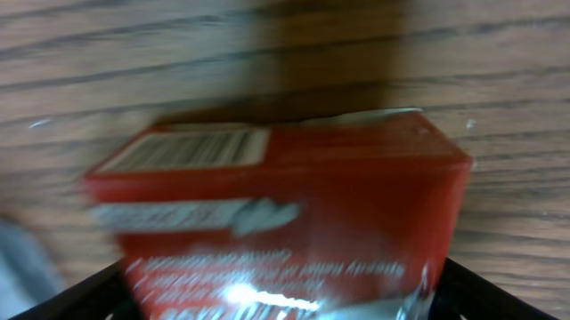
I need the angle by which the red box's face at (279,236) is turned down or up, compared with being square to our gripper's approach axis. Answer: 0°
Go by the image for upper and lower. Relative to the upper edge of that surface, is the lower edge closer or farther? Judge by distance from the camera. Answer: farther
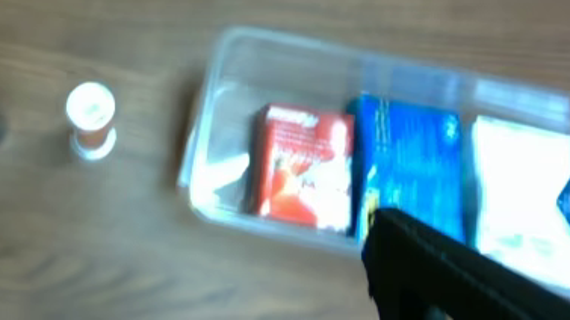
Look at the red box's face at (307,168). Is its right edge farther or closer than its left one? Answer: farther
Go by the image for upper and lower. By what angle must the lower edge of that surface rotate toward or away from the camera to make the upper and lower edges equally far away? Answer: turn it 5° away from the camera
